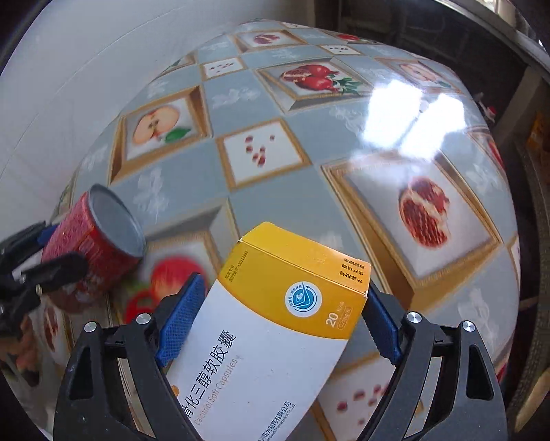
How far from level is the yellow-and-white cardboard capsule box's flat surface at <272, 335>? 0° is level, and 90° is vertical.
4 degrees

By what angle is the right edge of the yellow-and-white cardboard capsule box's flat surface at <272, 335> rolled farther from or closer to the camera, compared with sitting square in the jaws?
3 degrees closer

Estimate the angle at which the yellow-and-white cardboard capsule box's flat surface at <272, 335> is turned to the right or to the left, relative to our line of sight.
5 degrees left

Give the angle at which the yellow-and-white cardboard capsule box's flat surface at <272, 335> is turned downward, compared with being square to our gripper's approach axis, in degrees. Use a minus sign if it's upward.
-43

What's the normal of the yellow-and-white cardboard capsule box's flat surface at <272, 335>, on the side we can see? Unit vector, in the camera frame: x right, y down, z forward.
x=-0.08, y=-0.46, z=-0.88

